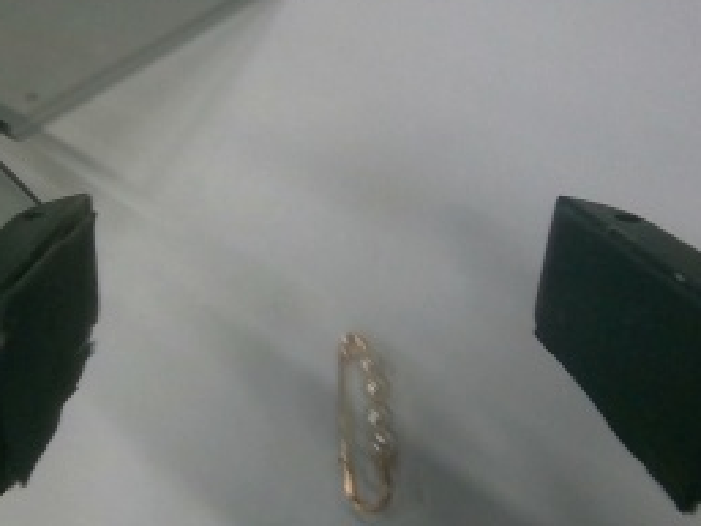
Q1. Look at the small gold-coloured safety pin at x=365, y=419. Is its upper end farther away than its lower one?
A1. Yep.

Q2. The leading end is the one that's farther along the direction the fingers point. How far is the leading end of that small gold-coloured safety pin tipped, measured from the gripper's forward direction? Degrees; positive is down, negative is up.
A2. -40

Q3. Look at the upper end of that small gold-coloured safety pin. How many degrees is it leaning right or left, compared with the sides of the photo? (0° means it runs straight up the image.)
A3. Left by 2 deg.

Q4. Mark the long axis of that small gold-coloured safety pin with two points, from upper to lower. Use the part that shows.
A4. x=363, y=333 and x=368, y=513

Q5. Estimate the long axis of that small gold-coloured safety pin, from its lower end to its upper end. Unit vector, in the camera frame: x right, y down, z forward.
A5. (-0.01, -0.90, 0.43)

